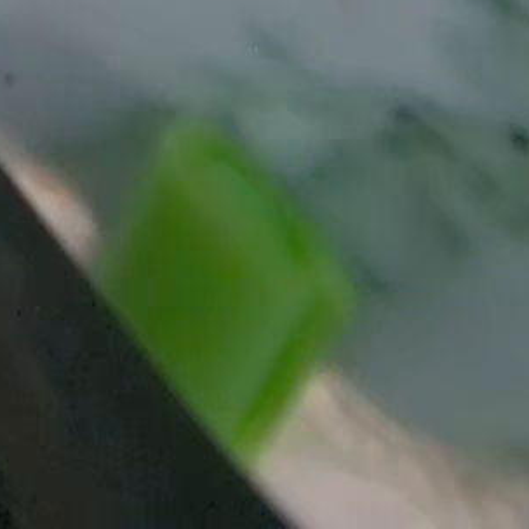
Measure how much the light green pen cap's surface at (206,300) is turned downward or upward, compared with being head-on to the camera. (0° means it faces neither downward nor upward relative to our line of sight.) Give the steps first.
Normal (right, down, forward): x=-0.21, y=0.51, z=-0.84
Result: down by 32°
